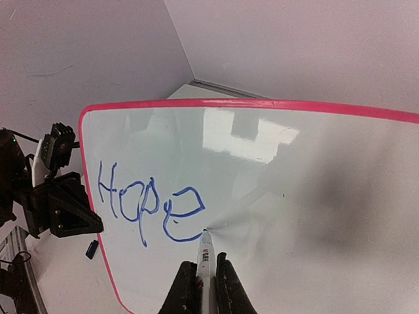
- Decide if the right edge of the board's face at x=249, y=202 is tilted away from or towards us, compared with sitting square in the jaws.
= towards
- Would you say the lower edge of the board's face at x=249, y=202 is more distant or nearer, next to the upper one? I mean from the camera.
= more distant
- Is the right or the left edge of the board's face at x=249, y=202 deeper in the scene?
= left
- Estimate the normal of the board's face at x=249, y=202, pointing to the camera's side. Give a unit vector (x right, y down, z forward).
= x=-0.43, y=0.22, z=-0.88
